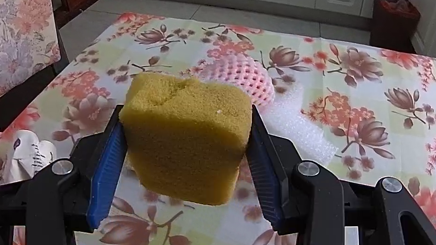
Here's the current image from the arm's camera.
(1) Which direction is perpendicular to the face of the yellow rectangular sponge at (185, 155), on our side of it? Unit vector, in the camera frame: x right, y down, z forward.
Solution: (-0.15, 0.75, -0.65)
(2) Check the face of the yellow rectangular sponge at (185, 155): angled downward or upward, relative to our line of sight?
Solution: Down
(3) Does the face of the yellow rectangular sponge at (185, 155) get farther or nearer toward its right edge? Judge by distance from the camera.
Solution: Nearer
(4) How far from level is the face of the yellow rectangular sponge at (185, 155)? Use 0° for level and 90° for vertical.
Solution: 90 degrees
